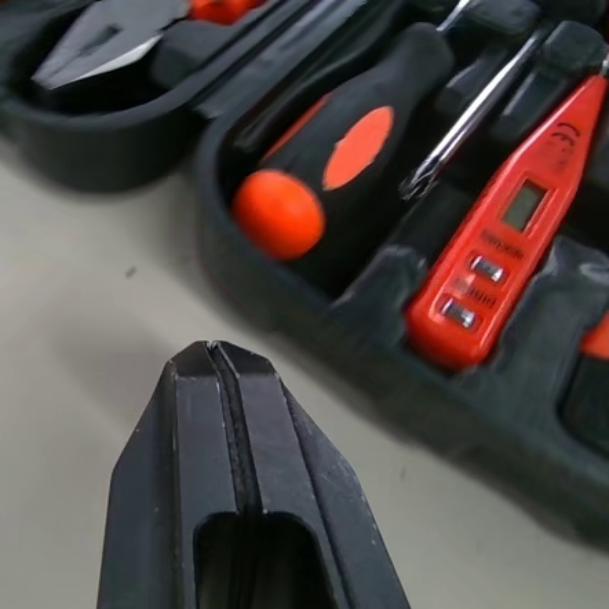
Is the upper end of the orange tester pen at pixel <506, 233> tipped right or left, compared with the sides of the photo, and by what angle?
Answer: 30 deg right
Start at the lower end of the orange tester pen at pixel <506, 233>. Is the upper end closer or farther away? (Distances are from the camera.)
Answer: farther away
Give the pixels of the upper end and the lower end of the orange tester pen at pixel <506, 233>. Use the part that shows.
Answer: <598, 75> and <432, 362>
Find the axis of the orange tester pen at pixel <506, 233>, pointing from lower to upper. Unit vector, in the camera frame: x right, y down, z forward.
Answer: (0.49, -0.67, 0.56)
